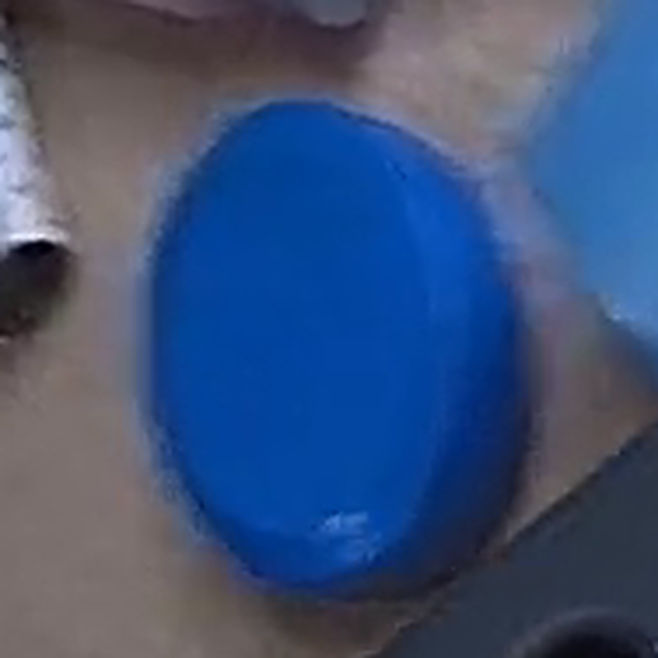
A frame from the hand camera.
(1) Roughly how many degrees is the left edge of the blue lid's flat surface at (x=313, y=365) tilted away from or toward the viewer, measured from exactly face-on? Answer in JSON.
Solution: {"direction": "away", "degrees": 47}
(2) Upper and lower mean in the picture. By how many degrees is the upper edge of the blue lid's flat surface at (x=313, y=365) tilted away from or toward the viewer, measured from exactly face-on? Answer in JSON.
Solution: {"direction": "away", "degrees": 5}
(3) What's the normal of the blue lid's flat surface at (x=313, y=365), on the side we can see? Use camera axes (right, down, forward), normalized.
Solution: [-0.72, -0.07, -0.69]
